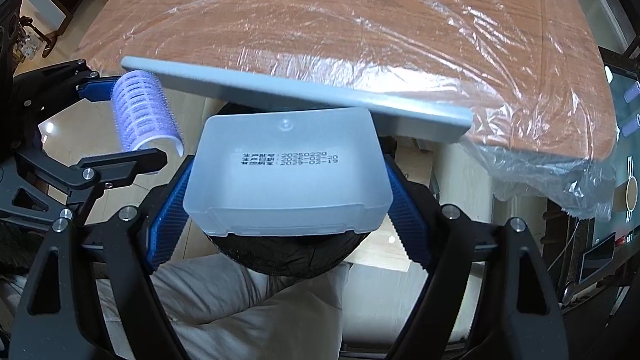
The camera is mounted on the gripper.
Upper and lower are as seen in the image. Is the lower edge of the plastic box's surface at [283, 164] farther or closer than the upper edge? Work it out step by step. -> Normal (right, down, forward): x=0.00, y=-0.46, z=-0.89
Result: Closer.
